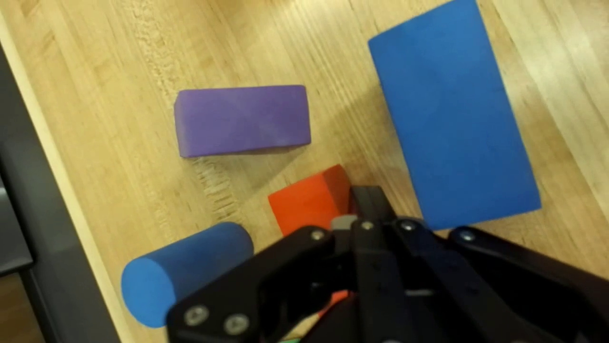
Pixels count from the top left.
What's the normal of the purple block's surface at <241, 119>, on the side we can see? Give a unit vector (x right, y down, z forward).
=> (0.35, -0.01, -0.94)
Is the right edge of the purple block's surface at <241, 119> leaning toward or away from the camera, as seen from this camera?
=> Away
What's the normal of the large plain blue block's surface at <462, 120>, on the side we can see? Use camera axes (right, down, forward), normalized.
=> (-0.39, 0.16, -0.91)
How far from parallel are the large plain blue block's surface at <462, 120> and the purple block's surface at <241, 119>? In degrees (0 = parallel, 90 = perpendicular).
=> 45°
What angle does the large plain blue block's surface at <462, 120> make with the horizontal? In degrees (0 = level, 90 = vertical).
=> 3°
